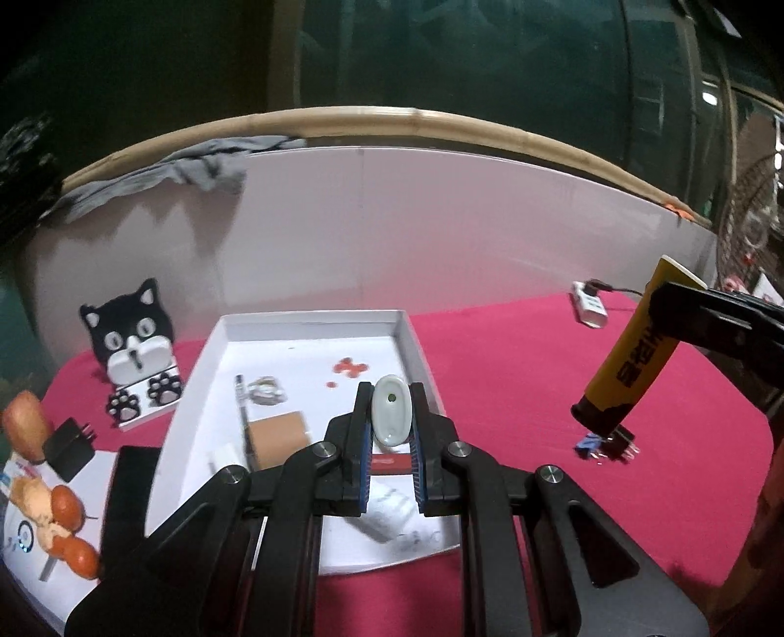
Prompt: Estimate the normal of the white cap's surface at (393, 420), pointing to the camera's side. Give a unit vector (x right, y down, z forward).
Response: [0.00, -0.57, -0.82]

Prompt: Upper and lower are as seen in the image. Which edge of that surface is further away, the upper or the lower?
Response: upper

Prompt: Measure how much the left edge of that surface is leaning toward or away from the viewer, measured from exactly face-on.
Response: toward by 1°

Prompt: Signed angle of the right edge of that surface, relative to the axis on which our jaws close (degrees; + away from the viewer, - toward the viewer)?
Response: -1

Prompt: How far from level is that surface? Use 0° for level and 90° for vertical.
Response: 23°

